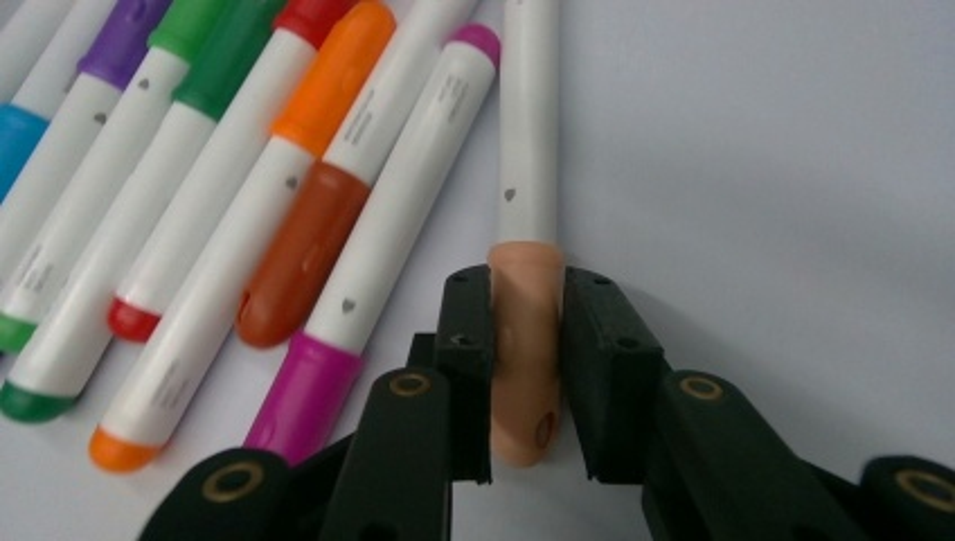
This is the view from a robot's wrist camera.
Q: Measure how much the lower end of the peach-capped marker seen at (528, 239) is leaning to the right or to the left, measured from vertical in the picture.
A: 0 degrees.
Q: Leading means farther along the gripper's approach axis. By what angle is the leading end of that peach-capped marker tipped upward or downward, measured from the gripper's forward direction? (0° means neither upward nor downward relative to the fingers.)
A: Up by 60 degrees.
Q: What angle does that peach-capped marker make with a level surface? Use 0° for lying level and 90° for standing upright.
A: 1 degree.
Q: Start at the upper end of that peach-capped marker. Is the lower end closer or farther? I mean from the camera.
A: Closer.
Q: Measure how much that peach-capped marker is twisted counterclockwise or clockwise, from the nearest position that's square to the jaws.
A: CW by 1 degree.
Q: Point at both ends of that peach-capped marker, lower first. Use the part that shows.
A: (529, 466) and (526, 0)
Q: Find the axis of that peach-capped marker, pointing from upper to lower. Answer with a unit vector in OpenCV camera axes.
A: (-0.02, 0.98, -0.20)
